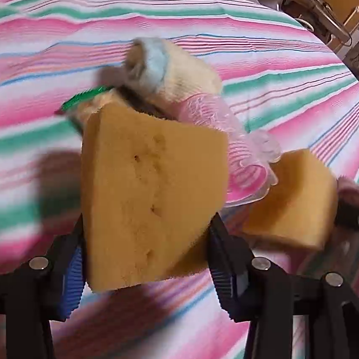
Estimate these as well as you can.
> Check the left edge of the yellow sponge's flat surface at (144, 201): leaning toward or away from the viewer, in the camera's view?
Toward.
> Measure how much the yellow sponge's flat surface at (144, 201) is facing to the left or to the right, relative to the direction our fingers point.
21 degrees right.
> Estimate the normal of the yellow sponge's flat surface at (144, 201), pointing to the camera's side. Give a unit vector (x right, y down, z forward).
[0.46, 0.00, -0.89]
